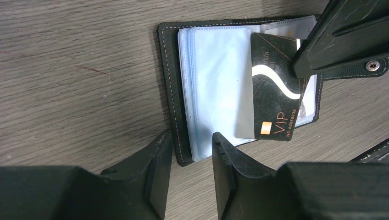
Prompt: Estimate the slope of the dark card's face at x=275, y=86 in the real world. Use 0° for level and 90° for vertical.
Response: 15°

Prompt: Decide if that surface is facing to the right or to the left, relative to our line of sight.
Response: To the right

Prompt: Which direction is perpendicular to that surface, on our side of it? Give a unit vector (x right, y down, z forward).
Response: (0.11, 0.21, -0.97)

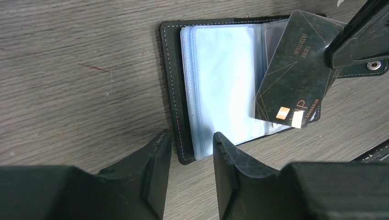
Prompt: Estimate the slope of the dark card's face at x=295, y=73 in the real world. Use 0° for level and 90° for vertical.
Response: 30°

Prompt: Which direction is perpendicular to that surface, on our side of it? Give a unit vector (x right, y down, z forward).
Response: (-0.10, 0.43, -0.90)

